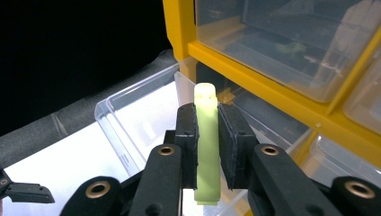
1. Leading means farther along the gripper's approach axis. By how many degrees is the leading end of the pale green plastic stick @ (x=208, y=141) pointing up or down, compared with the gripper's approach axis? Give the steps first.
Ends: upper (x=206, y=83); lower (x=210, y=204)
Axis, lower to upper (right, down, forward): [0.00, -0.94, 0.33]
Fingers: [-0.01, -0.31, 0.95]
Result: Up by 53°.
